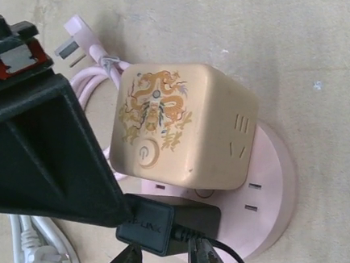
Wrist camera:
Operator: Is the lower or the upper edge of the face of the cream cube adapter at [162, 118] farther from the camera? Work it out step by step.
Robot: Normal (right, down, forward): [-0.56, -0.17, -0.81]
Result: Upper.
